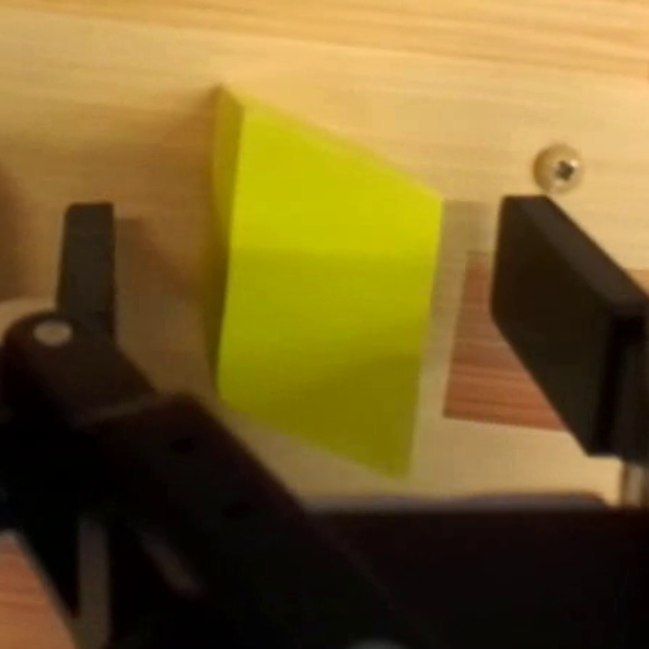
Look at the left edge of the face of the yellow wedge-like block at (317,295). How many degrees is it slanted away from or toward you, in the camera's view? toward by 7°
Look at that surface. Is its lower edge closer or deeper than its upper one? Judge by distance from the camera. deeper
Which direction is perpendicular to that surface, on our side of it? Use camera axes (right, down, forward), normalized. [0.13, 0.26, -0.96]
